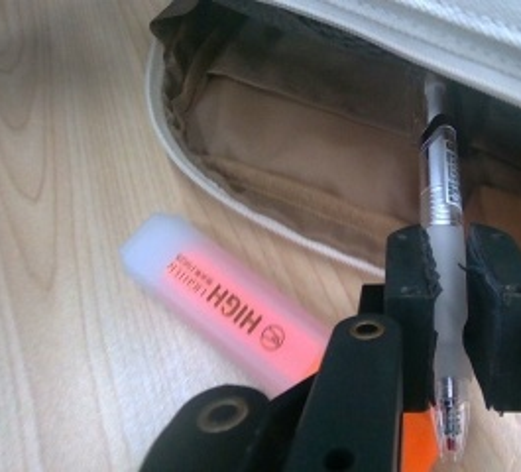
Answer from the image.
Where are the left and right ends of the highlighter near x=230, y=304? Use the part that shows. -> x=139, y=227 and x=313, y=373
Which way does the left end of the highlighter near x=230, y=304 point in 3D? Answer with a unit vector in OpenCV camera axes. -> (-0.67, -0.53, 0.51)
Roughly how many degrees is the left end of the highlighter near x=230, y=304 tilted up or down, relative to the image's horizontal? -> 40° up
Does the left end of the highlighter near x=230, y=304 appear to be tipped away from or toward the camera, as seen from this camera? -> away
